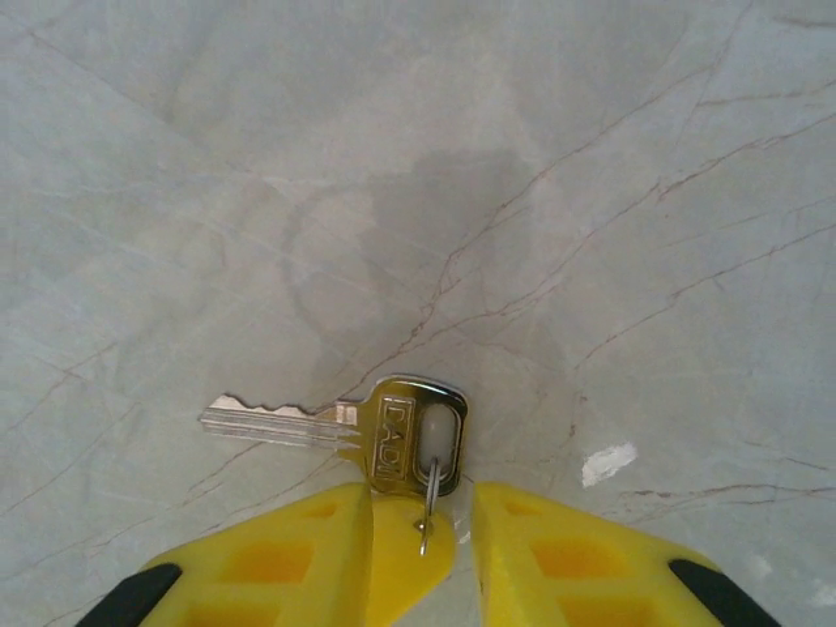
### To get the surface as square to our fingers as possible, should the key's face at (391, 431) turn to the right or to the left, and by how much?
Turn it 7 deg to the right.

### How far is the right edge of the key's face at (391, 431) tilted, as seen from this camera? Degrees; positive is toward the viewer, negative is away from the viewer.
11

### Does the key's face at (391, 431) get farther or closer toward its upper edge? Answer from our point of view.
Closer.

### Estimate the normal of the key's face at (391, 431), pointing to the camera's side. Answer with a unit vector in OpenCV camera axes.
x=-0.12, y=0.15, z=-0.98

